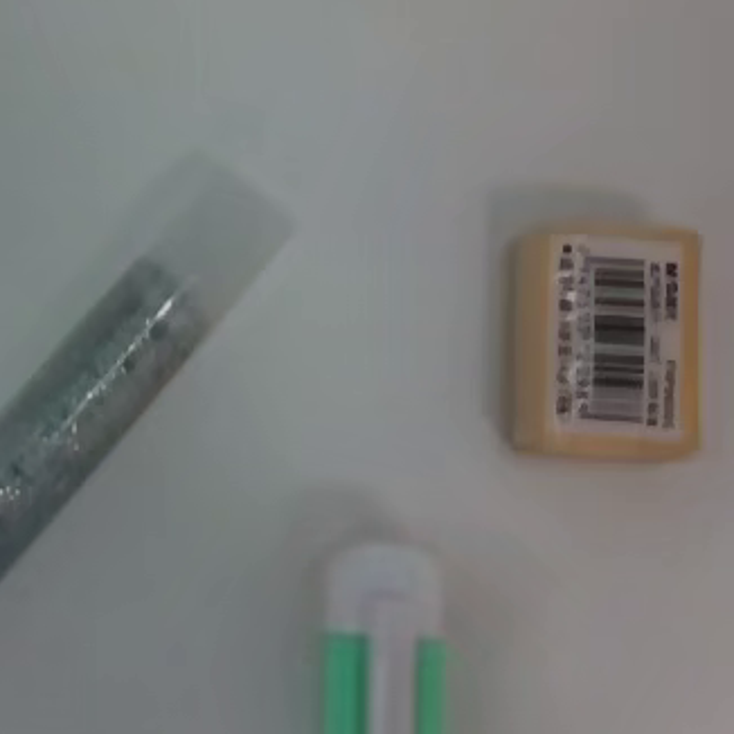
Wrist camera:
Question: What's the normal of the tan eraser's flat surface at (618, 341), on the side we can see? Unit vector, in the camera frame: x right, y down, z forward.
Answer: (0.21, -0.10, -0.97)

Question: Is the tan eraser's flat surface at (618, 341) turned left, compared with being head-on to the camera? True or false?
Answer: false

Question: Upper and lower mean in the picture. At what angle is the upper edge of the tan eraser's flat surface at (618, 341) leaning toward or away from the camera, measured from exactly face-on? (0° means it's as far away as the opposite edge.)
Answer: 7° away

